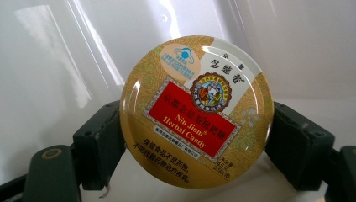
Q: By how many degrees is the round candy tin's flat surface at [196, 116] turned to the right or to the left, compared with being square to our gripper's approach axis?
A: 0 deg
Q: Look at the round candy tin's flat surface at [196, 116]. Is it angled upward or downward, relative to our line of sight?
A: down
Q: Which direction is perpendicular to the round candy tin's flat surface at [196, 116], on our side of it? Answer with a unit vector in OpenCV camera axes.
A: x=0.00, y=0.10, z=-0.99
